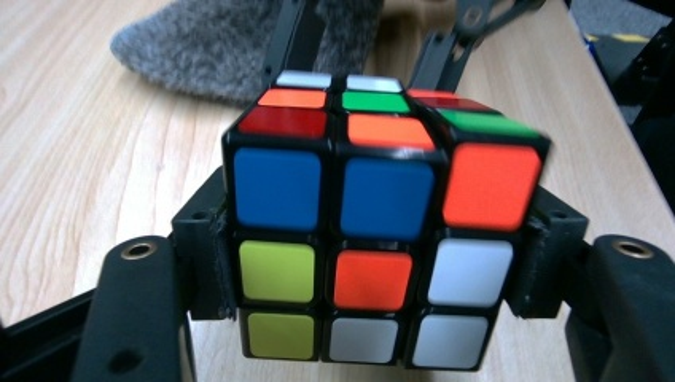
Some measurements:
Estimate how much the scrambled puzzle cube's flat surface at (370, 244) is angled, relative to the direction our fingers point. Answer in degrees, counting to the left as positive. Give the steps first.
Normal (right, down, forward): (0.00, 0.36, -0.93)
Fingers: (0.00, -0.32, 0.95)
Result: 0
